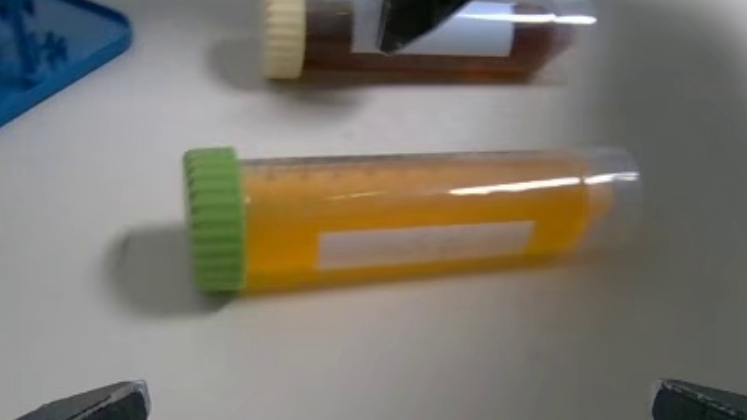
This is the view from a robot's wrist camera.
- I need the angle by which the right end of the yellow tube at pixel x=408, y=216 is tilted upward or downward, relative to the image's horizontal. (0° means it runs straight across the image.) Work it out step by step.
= Ends: right x=640, y=201; left x=191, y=232
Result: Up by 4 degrees.
